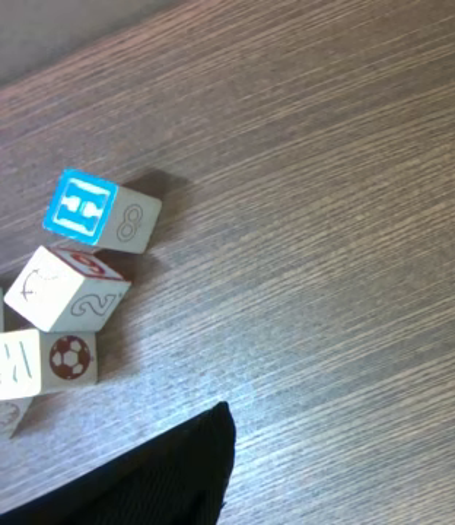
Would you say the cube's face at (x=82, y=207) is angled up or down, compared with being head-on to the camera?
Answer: up
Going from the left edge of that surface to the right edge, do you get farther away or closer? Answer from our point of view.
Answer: closer
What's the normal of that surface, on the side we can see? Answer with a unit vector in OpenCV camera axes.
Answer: (-0.49, -0.11, -0.86)
